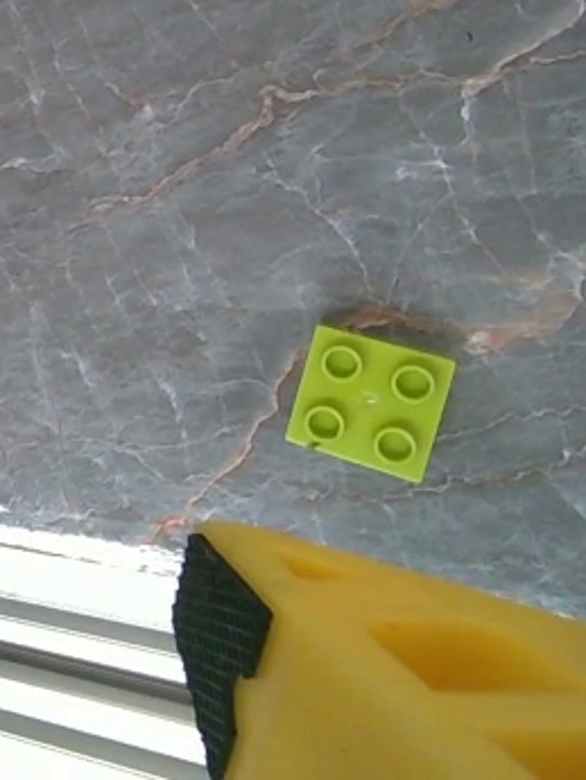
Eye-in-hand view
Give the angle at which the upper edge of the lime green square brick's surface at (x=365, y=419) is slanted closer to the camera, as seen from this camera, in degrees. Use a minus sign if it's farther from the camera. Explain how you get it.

Normal (right, down, forward): (-0.11, 0.11, -0.99)
Result: 8

